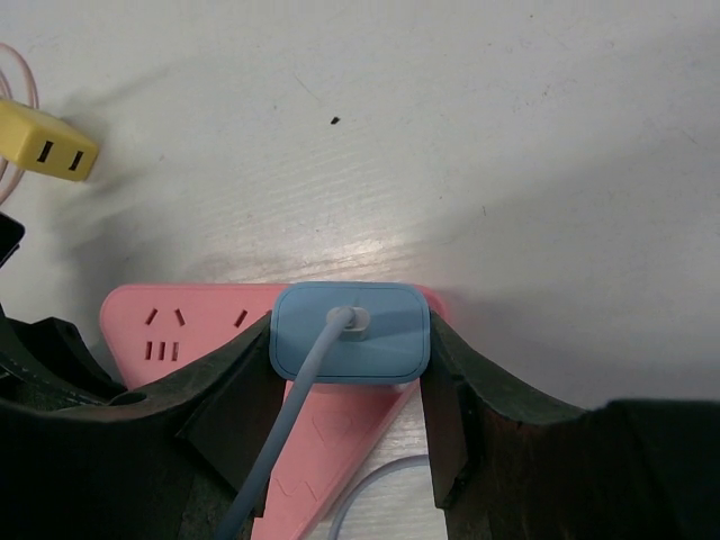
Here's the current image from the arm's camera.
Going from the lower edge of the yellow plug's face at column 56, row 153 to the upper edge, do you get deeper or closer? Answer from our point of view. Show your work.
Normal (right, down, forward): x=0.82, y=0.48, z=-0.31
Result: closer
